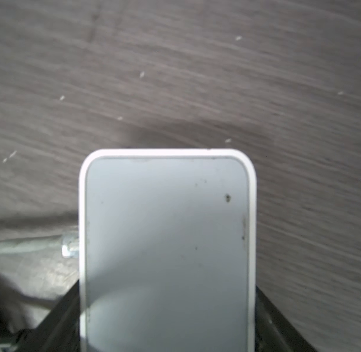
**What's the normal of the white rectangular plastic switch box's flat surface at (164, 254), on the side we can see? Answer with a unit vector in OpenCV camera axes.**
(-0.02, 0.00, -1.00)

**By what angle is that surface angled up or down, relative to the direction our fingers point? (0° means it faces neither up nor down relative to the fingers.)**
26 deg up.

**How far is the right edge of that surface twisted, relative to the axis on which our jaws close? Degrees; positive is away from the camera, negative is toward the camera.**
-4

